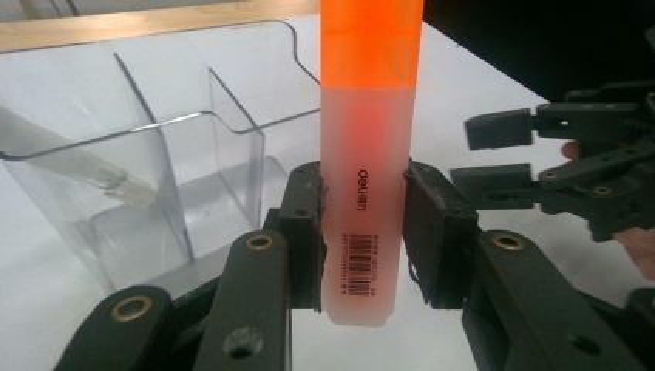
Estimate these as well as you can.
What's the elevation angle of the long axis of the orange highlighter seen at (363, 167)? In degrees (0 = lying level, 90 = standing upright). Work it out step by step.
Ends: upper (368, 0); lower (359, 325)
Axis, lower to upper (right, down, forward): (0.00, -0.96, -0.29)
Up: (0.17, -0.65, -0.74)
Result: 57°

